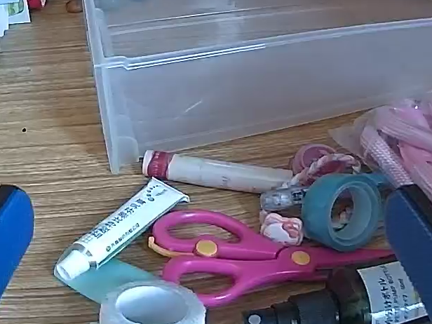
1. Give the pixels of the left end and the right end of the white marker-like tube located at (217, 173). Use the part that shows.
(143, 161) and (291, 184)
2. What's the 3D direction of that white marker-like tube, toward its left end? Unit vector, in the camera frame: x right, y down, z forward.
x=-0.99, y=-0.16, z=0.03
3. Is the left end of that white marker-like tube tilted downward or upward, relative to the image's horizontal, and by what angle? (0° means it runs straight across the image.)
9 deg up
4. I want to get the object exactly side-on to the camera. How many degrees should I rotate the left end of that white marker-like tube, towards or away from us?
turn it 1 deg towards us
